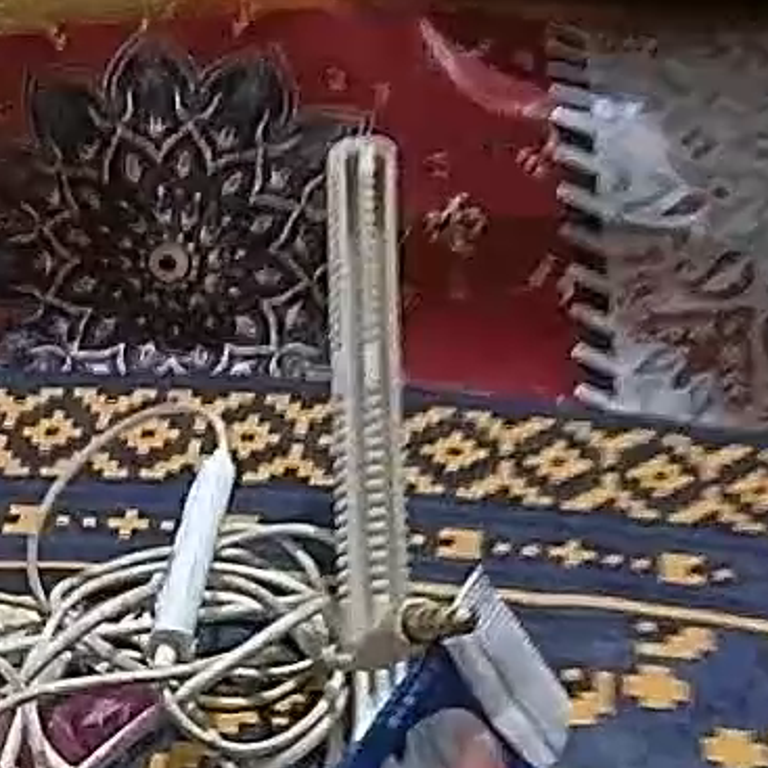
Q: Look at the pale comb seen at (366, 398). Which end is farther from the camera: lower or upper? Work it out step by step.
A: Ends: lower (377, 667); upper (359, 132)
Axis, upper to lower (right, down, forward): [0.04, 0.96, -0.29]
Result: Upper
